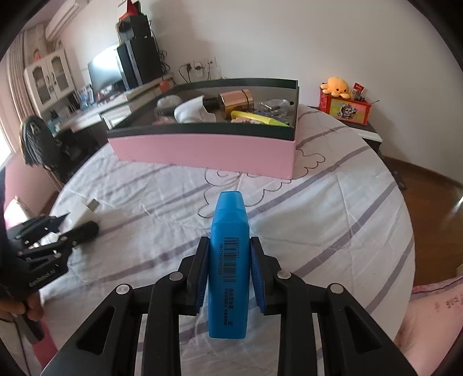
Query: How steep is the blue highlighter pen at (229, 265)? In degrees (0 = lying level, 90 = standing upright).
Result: 14 degrees.
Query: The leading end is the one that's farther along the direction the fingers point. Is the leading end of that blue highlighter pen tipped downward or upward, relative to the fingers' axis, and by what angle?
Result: Upward by 47 degrees.
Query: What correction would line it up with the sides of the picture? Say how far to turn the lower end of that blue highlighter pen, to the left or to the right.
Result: Turn it to the right by 1 degree.
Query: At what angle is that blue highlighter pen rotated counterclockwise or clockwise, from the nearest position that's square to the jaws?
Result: Clockwise by 1 degree.
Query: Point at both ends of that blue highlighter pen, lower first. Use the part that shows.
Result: (228, 338) and (229, 191)
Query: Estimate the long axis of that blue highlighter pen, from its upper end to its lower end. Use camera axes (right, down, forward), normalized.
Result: (0.00, 0.86, -0.52)
